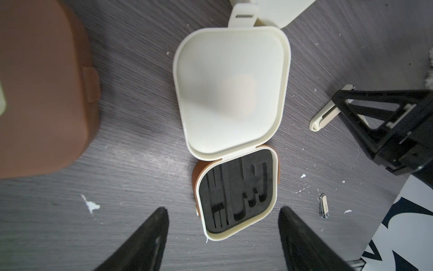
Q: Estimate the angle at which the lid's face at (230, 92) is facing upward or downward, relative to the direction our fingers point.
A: 2 deg down
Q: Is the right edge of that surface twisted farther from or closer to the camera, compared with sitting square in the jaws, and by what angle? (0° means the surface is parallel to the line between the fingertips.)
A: 21 deg farther
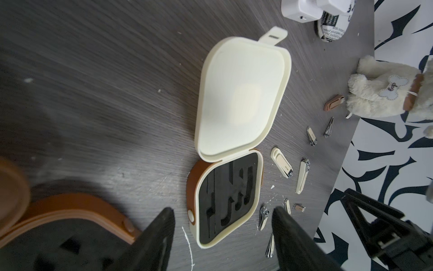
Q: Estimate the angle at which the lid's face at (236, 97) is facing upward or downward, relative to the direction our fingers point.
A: 5 deg down
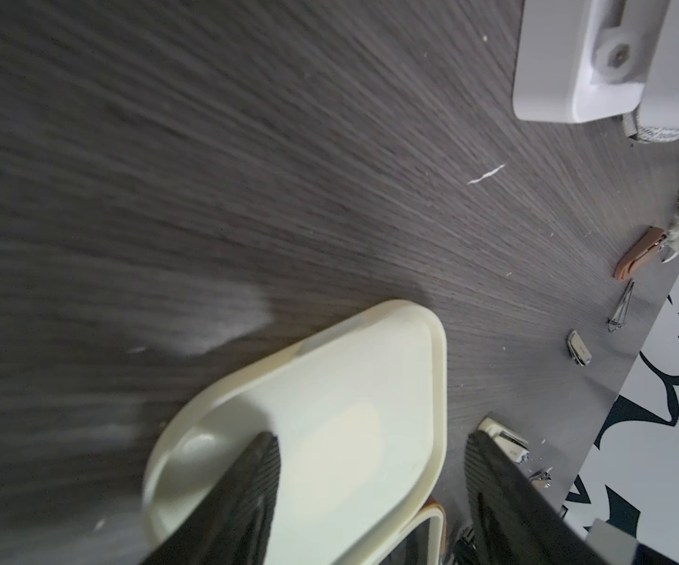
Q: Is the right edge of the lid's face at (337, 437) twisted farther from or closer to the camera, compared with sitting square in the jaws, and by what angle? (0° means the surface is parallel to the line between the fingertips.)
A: 35 deg farther
